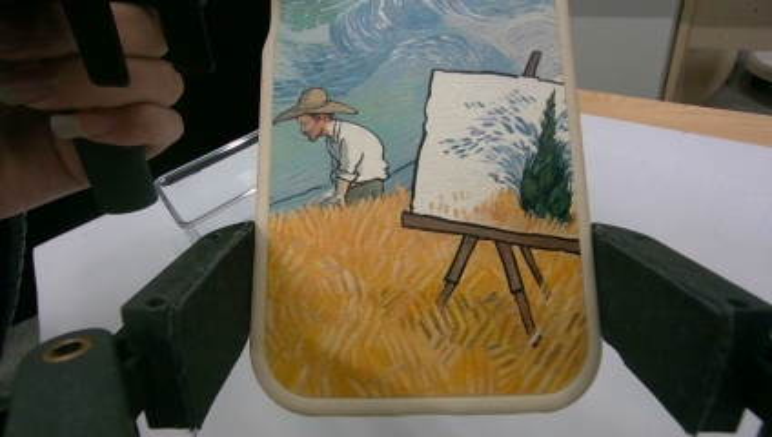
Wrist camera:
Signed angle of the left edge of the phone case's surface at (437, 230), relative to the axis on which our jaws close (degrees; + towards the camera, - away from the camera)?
-1
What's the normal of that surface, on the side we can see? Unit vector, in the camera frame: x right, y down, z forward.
x=-0.01, y=-0.12, z=-0.99
